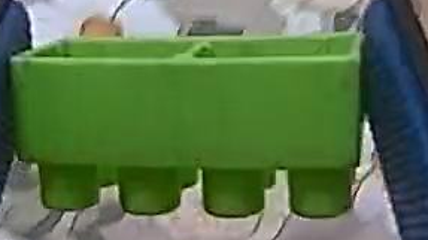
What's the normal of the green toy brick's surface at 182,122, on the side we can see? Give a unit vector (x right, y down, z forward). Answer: (-0.16, 0.32, -0.93)
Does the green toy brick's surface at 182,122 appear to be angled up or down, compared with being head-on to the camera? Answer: Down.
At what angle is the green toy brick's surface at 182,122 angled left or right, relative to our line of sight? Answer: Left by 12 deg.
